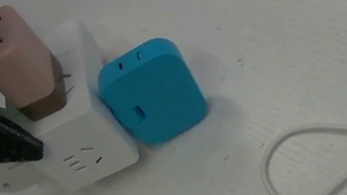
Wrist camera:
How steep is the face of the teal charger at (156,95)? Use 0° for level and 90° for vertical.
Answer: 78°
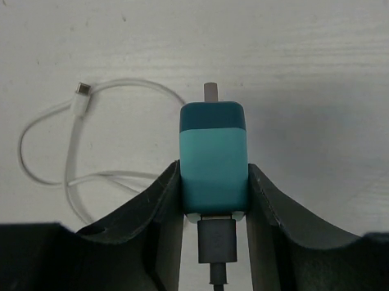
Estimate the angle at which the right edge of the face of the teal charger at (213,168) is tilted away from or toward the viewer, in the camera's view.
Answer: Toward the viewer by 1°
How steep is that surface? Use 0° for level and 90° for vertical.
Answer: 25°
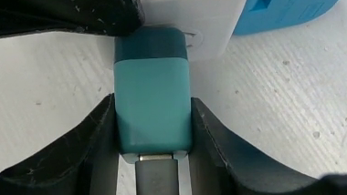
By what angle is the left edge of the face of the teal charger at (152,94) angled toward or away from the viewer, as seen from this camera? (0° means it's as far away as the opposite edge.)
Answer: Toward the viewer by 1°
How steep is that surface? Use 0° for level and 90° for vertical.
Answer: 19°
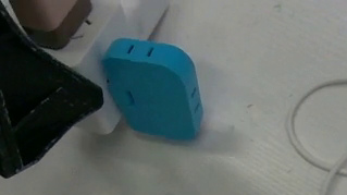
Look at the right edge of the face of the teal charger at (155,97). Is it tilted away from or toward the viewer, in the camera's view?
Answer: Toward the viewer
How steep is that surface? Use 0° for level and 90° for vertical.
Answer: 71°
